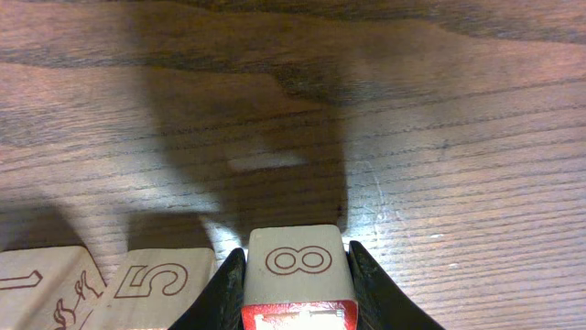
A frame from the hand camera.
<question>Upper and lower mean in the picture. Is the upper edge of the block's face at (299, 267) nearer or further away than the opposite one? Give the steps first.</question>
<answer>Normal (right, down, forward): x=-0.06, y=-0.87, z=-0.50
Result: Further away</answer>
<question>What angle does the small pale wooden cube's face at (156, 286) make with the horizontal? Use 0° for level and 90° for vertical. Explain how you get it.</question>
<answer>Normal (right, down, forward): x=0.01, y=-0.82, z=-0.57
Up: x=0.06, y=0.44, z=-0.90
Result: 81 deg</answer>
